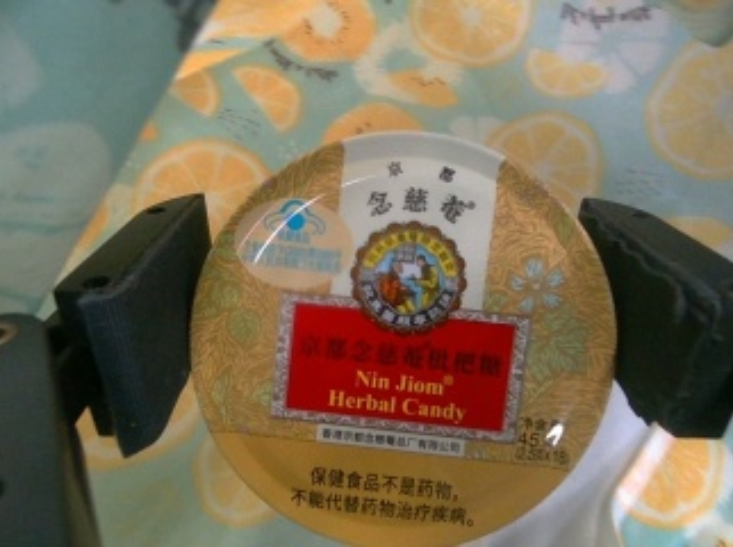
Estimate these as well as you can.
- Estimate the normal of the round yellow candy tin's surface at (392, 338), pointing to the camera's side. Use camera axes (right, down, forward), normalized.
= [-0.03, 0.08, -1.00]
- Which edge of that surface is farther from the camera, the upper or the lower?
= lower
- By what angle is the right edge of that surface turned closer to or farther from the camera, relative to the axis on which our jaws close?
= closer by 3 degrees
